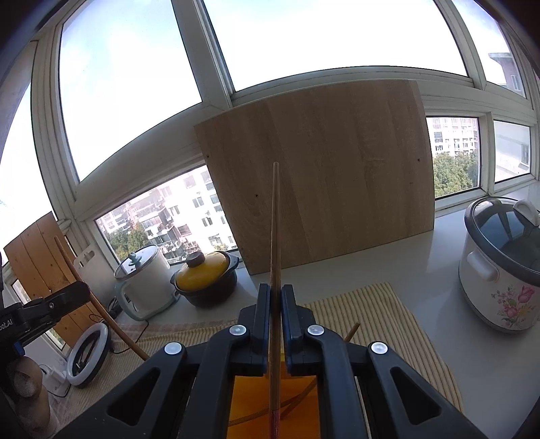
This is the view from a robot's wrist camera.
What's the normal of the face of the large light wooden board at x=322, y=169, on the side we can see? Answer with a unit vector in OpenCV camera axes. [-0.07, 0.36, -0.93]
